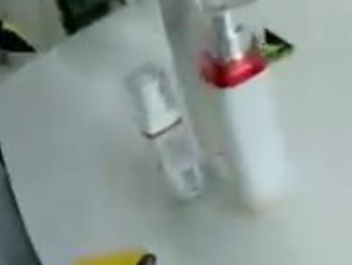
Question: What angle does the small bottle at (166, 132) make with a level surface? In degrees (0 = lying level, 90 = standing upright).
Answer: 85°

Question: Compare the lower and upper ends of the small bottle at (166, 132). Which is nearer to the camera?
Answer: upper

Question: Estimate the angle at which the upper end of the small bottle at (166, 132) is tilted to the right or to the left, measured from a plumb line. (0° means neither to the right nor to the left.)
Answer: 1° left

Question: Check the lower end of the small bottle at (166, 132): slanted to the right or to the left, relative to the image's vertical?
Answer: right

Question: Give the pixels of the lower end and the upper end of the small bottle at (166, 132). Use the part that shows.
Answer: (197, 196) and (140, 67)

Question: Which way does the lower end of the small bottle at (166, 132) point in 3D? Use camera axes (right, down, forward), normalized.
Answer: [0.34, 0.78, 0.52]

